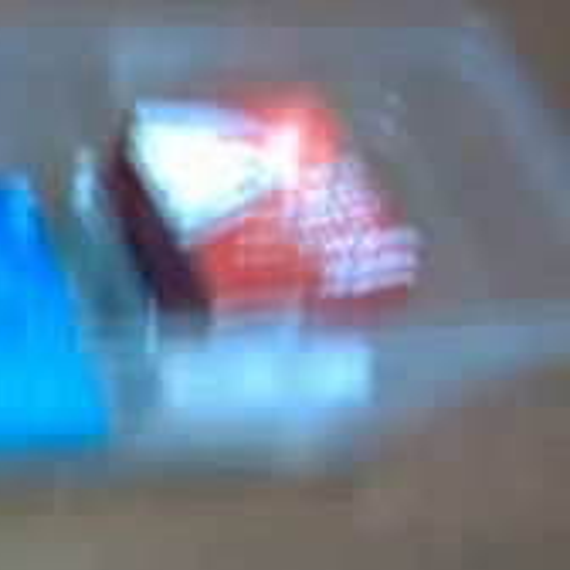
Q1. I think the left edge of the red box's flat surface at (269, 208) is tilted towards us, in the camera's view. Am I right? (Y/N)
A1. Y

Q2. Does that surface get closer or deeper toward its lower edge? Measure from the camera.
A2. closer

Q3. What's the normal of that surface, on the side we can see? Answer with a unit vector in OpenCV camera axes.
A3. (0.46, -0.59, -0.66)

